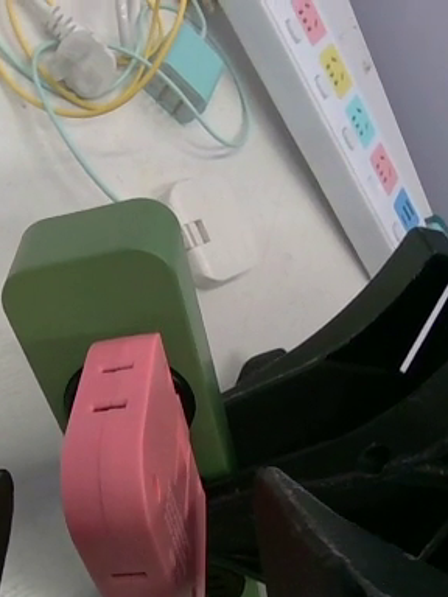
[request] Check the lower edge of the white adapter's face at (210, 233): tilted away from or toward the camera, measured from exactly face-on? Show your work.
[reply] Normal (right, down, forward): [0.70, -0.28, -0.66]
Result: toward
